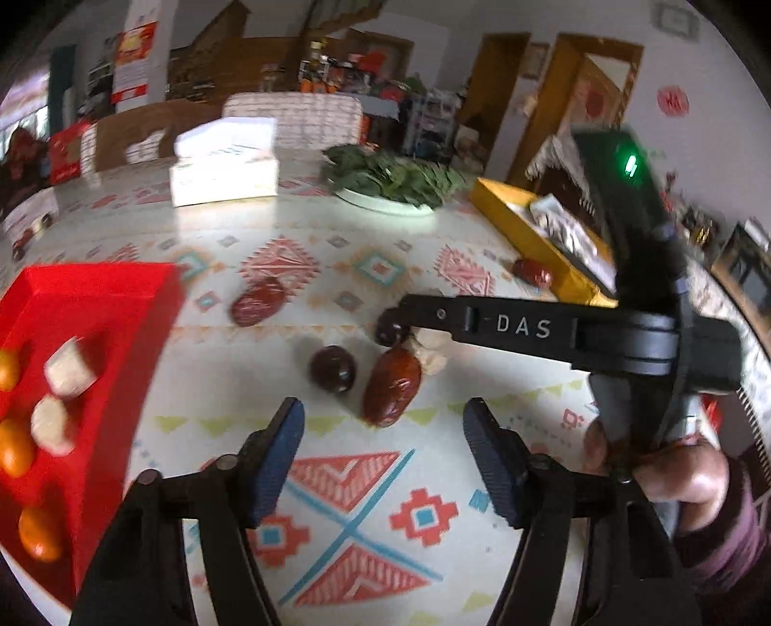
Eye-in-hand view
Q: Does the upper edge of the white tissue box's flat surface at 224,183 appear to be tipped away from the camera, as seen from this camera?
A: No
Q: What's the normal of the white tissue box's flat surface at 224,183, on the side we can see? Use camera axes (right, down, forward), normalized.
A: x=0.40, y=0.67, z=-0.63
